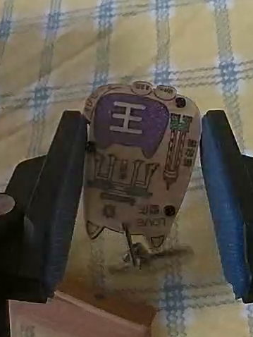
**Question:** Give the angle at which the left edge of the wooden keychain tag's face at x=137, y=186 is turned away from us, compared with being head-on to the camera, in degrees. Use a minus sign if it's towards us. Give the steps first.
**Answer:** Normal (right, down, forward): x=0.01, y=0.21, z=-0.98
Result: -2

